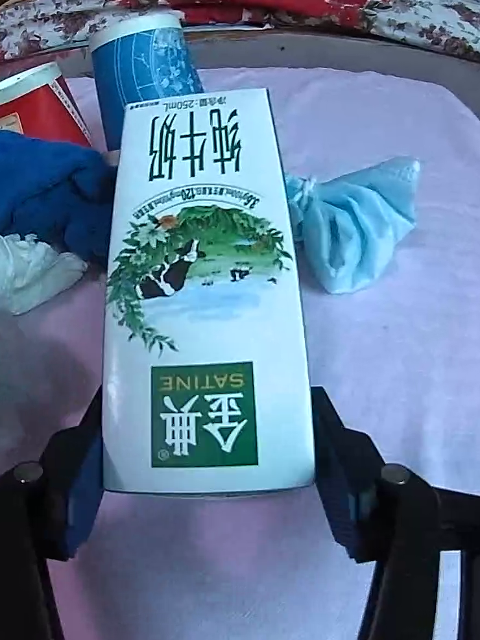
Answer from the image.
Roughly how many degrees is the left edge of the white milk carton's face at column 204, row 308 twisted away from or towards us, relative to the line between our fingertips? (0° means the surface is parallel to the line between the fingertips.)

away by 7 deg

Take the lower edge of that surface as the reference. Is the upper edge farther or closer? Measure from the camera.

farther

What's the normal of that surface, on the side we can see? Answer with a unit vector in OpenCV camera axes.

(-0.04, -0.28, -0.96)

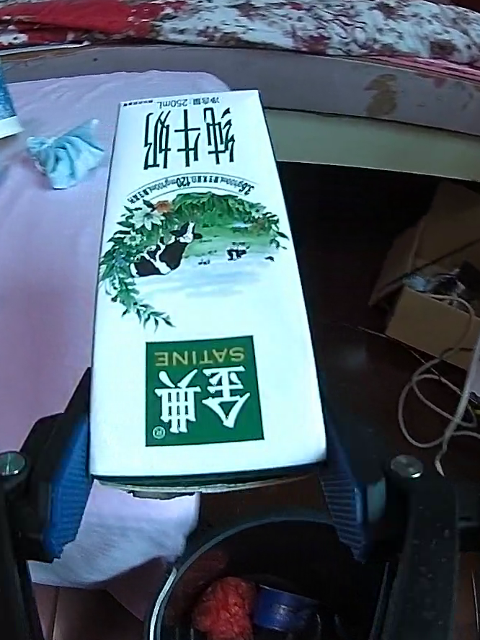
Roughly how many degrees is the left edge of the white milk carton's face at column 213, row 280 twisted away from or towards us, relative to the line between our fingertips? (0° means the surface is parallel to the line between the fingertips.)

away by 6 deg

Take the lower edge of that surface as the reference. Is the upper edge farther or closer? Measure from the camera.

farther

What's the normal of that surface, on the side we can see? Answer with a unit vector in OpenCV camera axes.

(-0.02, -0.38, -0.93)

